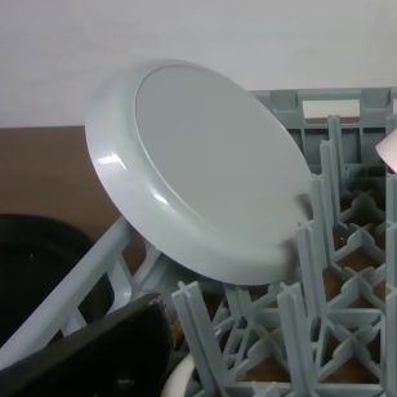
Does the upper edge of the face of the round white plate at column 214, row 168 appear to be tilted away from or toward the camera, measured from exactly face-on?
Away
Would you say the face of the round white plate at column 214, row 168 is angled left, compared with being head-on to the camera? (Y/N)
N
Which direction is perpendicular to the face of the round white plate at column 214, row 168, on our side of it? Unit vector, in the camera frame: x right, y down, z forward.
x=0.58, y=-0.48, z=-0.66
